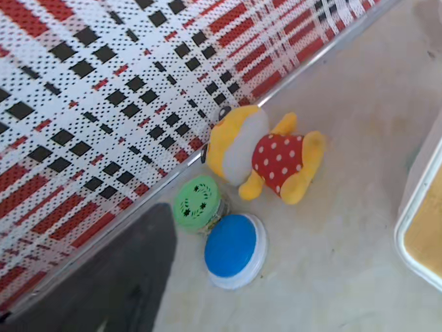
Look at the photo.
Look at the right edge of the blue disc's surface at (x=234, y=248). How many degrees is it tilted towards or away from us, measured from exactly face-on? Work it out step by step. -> Normal (right, down, forward): (-0.40, -0.39, -0.83)
Result: 22° towards
